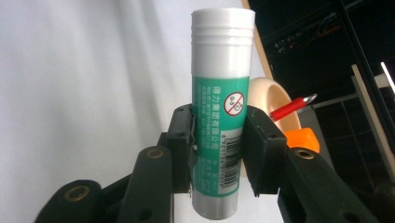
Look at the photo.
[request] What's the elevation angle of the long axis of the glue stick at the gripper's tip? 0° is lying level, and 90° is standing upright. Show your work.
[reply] Ends: lower x=213, y=219; upper x=224, y=8
Axis, upper to lower (right, down, forward): [-0.02, 0.96, 0.27]
Up: [0.70, -0.28, -0.66]
Result: 27°
